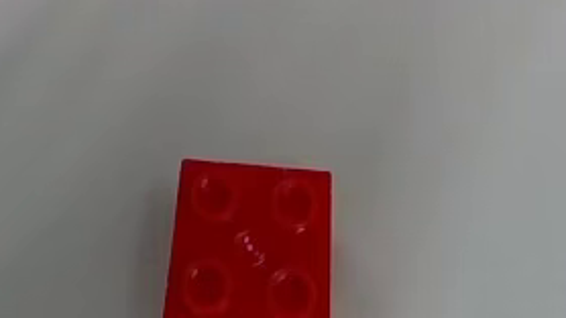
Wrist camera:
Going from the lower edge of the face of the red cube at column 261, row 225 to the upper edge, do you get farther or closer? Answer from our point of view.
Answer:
farther
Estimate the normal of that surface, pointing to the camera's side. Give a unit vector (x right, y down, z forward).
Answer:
[0.02, -0.30, -0.95]
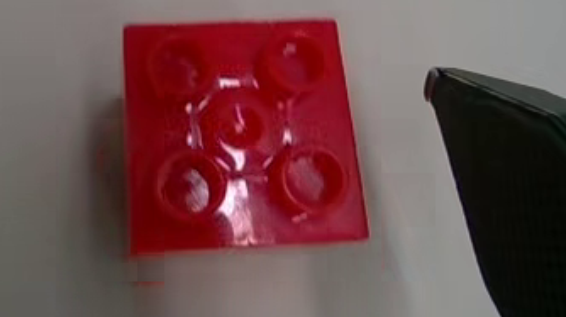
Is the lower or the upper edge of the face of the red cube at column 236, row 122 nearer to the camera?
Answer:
the lower edge
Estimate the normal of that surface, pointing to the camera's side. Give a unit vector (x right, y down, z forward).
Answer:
[0.18, -0.13, -0.97]
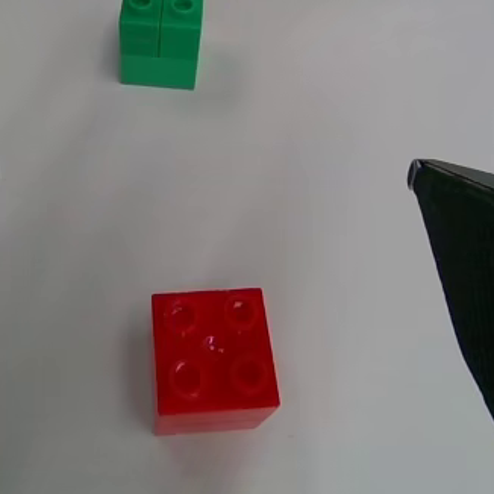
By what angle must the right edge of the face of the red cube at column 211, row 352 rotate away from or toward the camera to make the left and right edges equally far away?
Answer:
turn it toward the camera by 5°
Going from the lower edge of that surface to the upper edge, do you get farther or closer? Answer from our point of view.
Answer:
farther
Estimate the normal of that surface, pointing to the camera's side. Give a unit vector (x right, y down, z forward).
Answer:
[0.14, -0.32, -0.94]
